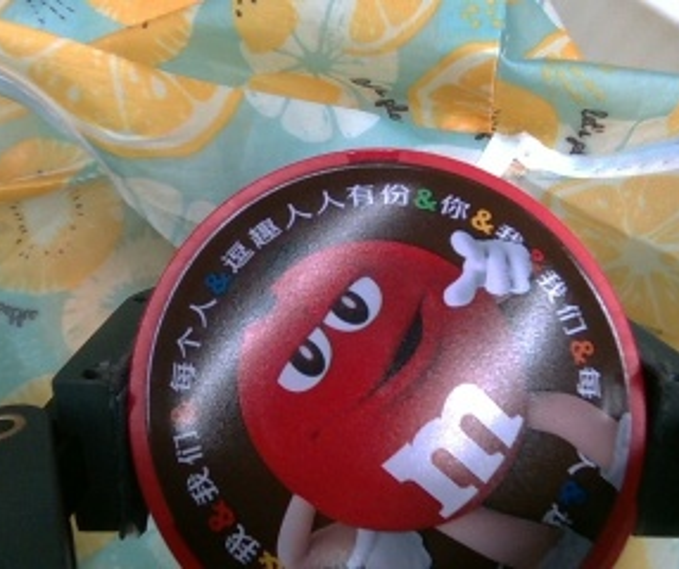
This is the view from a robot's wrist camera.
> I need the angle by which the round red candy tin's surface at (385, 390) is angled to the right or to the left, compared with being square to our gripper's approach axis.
Left by 3 degrees
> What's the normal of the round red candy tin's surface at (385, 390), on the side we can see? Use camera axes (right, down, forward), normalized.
[0.01, -0.10, -0.99]
